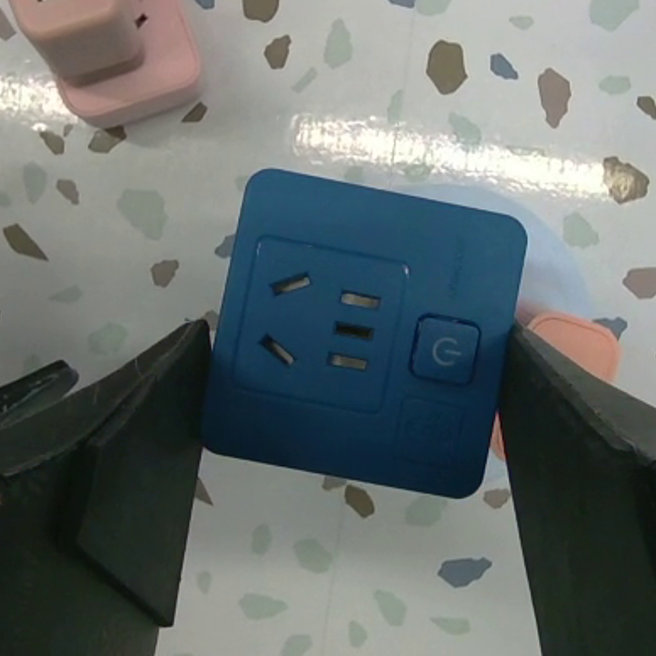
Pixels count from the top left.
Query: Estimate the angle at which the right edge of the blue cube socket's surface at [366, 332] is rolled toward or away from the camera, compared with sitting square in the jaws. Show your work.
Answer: Normal (right, down, forward): x=-0.03, y=0.08, z=-1.00
Line between the fingertips: x=1.00, y=0.00, z=-0.05
Result: 1° away from the camera.
